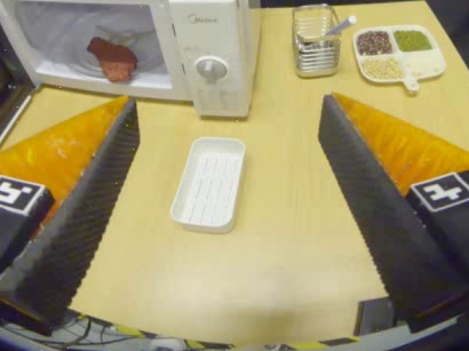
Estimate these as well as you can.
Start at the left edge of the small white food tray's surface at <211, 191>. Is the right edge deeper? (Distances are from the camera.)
No.

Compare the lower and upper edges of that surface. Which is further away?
Upper.

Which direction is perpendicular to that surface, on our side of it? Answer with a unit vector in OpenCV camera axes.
[-0.19, -0.44, -0.88]

